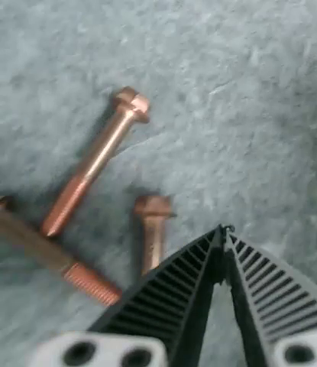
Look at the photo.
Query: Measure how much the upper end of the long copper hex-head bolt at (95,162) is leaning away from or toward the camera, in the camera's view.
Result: 0°
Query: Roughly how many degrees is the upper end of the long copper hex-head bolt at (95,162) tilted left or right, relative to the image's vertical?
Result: 34° right
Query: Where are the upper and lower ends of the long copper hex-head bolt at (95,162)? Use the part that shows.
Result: (140,94) and (45,235)
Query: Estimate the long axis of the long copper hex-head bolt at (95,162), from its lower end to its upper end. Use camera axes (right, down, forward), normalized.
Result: [0.52, -0.85, 0.03]
